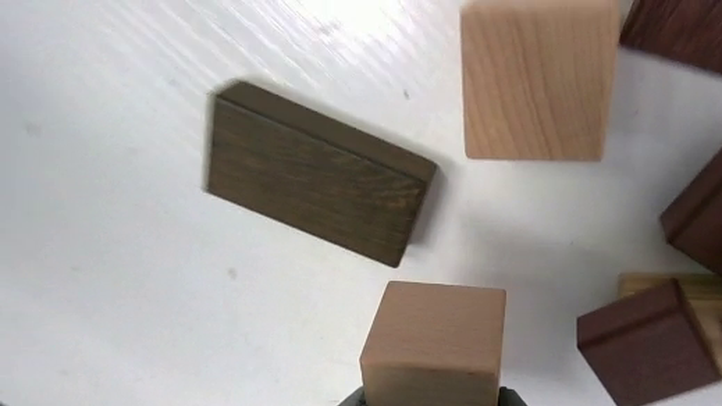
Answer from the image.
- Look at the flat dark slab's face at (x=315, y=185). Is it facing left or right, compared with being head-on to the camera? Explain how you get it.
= Normal (right, down, forward): x=-0.31, y=0.42, z=-0.85
Result: left
